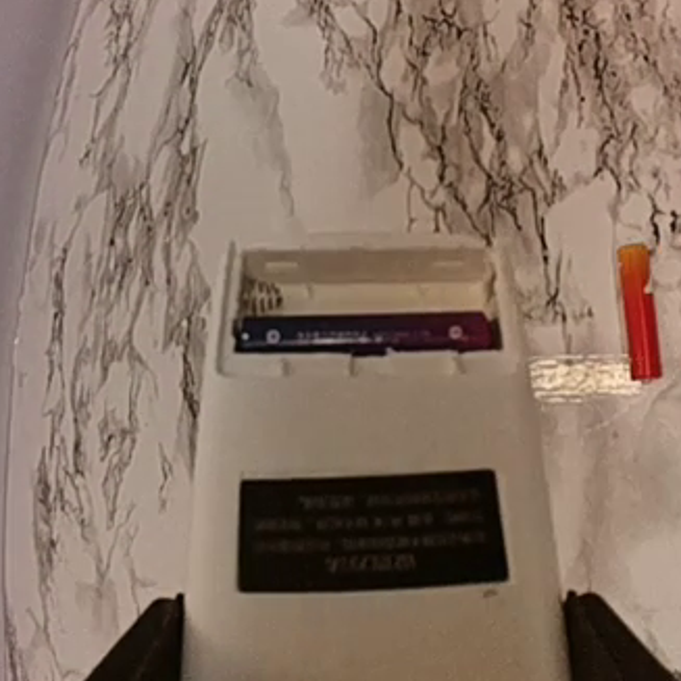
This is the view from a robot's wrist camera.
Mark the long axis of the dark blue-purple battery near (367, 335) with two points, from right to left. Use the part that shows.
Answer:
(498, 330) and (236, 337)
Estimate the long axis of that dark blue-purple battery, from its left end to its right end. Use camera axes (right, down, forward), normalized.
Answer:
x=1.00, y=-0.03, z=0.01
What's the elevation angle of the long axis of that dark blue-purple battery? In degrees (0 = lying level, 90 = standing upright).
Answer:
41°
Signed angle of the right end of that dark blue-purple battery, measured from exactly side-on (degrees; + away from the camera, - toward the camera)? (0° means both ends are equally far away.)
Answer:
3
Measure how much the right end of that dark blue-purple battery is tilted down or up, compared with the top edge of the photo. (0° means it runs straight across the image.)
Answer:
2° up
